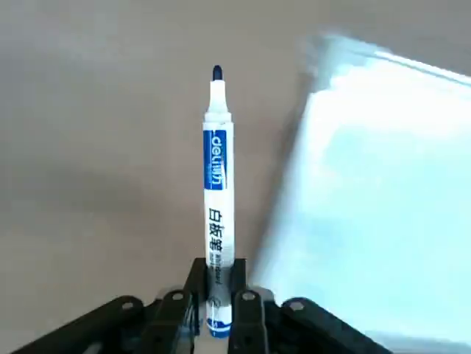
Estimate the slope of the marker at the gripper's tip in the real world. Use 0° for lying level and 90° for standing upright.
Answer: 10°
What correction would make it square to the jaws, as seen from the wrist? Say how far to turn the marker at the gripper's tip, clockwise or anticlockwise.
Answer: 0°
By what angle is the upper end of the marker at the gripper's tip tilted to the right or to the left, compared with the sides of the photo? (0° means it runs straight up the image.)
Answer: to the left by 1°
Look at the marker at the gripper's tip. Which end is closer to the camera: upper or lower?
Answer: the upper end
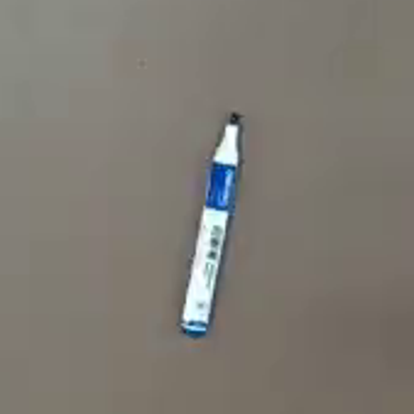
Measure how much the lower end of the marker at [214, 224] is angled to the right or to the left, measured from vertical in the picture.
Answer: to the left by 11°
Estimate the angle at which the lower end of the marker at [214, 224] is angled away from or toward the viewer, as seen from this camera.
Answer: away from the viewer by 7°
